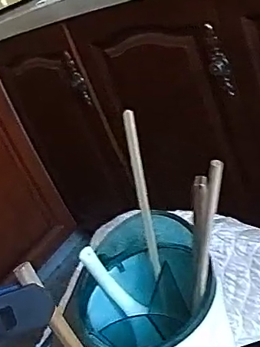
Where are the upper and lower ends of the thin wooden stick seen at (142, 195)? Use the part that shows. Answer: (128, 109) and (159, 281)
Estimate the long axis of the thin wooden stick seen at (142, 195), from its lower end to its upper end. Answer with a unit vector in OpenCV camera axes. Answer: (-0.17, -0.98, -0.14)
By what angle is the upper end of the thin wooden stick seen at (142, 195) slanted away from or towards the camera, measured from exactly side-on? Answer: 11 degrees towards
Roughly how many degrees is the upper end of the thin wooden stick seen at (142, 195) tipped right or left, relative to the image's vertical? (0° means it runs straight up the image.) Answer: 10 degrees left
